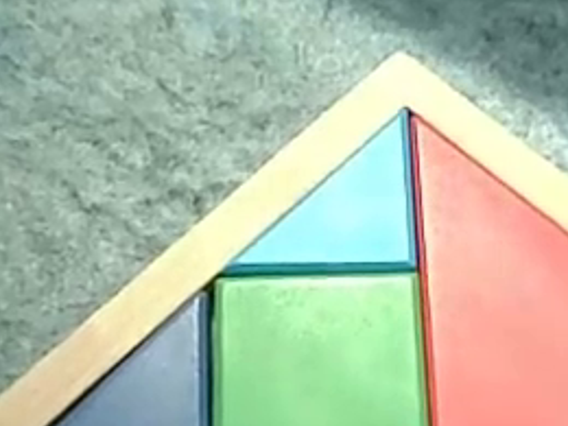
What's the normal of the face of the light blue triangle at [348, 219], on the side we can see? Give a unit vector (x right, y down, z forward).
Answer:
x=-0.07, y=-0.51, z=-0.86
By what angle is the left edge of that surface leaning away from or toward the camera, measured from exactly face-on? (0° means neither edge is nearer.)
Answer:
1° away from the camera
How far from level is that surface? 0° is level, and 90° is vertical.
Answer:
2°
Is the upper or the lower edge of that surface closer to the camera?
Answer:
the lower edge
